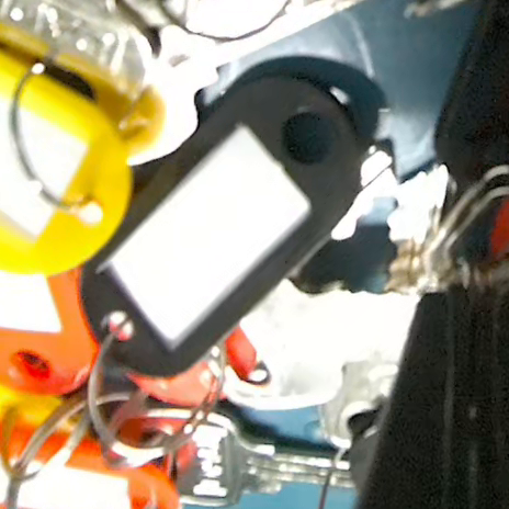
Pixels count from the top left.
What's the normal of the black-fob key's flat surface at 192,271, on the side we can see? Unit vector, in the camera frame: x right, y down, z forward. [-0.28, 0.64, -0.71]
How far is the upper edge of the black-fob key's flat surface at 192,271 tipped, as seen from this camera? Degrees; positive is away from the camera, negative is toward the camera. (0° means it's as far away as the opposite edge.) -43
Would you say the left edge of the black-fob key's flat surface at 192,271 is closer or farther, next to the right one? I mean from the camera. Farther
